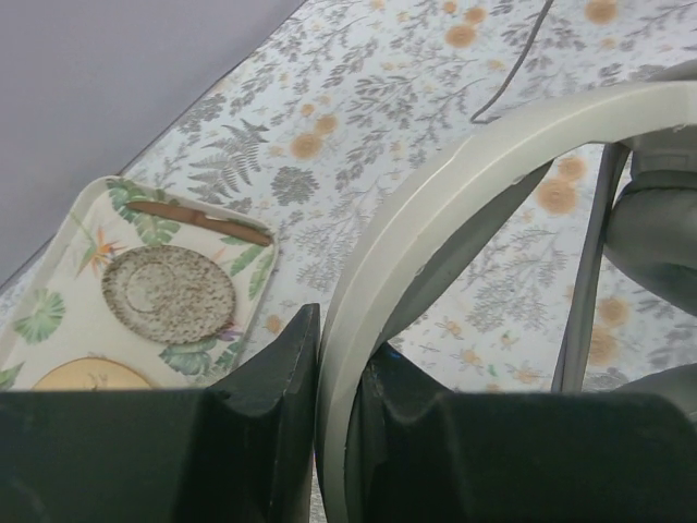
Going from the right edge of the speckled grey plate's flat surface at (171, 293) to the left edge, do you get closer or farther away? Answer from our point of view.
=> Farther away
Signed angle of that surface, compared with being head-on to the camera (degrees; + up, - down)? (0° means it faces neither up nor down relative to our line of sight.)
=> 17
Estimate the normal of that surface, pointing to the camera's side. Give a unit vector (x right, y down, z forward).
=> (-0.12, -0.33, -0.94)
